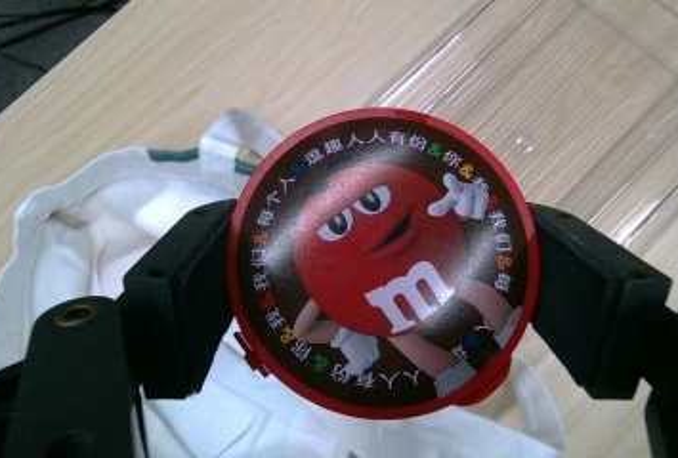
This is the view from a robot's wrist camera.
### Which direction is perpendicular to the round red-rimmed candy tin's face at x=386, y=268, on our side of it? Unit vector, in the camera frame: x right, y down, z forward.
x=-0.04, y=-0.09, z=-1.00

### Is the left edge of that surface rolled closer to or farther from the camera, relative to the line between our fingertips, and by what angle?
farther from the camera by 1°

